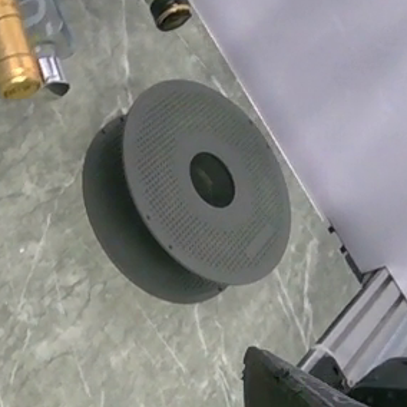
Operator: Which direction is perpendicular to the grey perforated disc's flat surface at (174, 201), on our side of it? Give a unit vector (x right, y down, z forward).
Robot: (0.66, -0.37, -0.65)
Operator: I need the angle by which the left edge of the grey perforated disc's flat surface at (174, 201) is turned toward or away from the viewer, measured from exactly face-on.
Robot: 43 degrees toward
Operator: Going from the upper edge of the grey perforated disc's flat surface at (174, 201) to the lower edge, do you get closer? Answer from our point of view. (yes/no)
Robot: yes
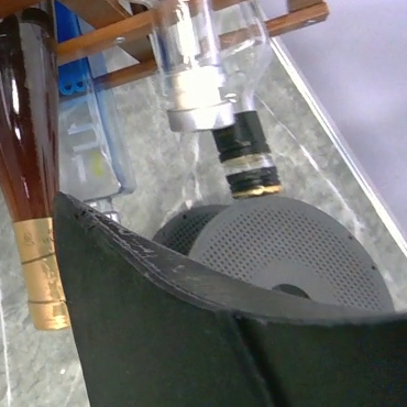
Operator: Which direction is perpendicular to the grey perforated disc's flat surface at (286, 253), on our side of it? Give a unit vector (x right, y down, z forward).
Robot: (0.62, -0.13, -0.78)
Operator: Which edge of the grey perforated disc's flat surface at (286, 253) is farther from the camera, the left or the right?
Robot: right
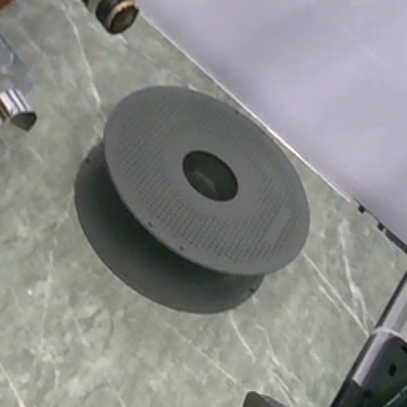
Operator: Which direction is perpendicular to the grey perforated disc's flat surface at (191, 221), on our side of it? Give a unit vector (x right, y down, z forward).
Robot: (0.50, -0.59, -0.63)
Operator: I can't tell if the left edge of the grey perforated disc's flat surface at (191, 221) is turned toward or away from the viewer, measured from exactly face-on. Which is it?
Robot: toward
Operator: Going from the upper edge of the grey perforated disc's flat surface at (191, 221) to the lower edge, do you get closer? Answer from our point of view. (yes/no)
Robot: yes
